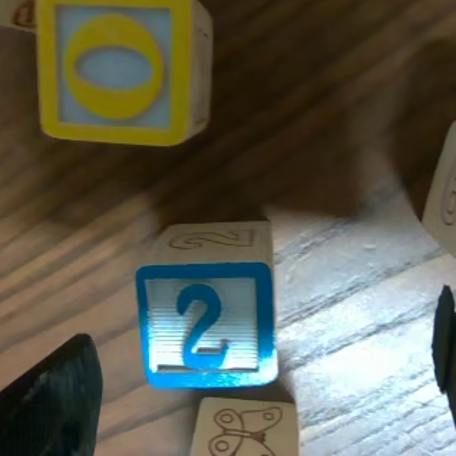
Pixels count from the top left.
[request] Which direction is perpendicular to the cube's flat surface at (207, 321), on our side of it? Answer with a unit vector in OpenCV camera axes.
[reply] [-0.08, 0.30, -0.95]
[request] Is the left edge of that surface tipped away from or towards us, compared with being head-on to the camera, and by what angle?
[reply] Away from us by 8 deg
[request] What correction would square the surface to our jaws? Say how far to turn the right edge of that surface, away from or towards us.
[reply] Turn it away from us by 1 deg
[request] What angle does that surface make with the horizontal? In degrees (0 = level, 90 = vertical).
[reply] 1 deg
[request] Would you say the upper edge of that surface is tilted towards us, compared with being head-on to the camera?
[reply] Yes
